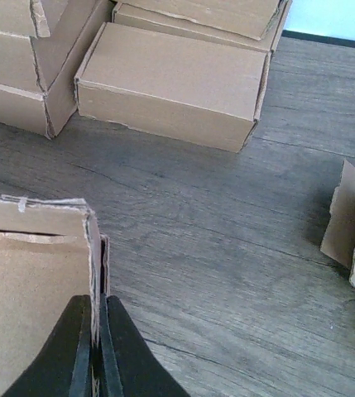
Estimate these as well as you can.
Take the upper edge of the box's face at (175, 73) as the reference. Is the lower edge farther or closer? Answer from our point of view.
closer
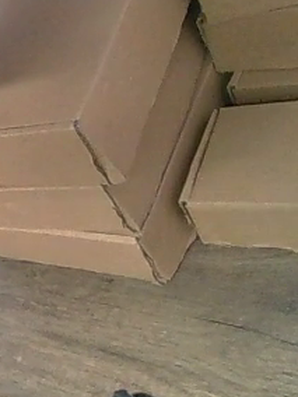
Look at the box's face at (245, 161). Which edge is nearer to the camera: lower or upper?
lower
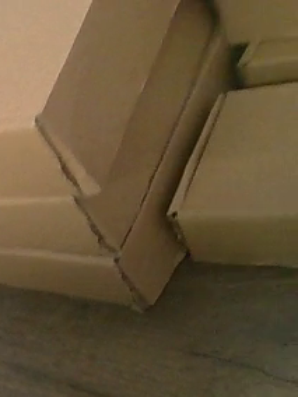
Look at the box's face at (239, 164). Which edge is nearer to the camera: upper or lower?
lower
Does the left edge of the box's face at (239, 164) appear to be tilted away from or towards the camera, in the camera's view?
away
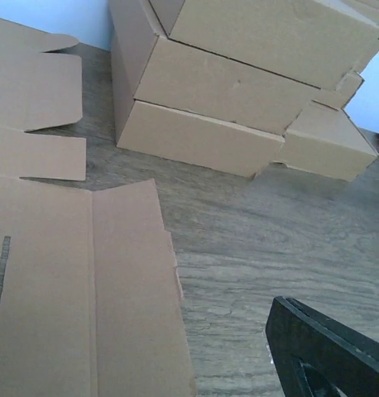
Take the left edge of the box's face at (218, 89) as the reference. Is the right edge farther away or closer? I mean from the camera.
farther away
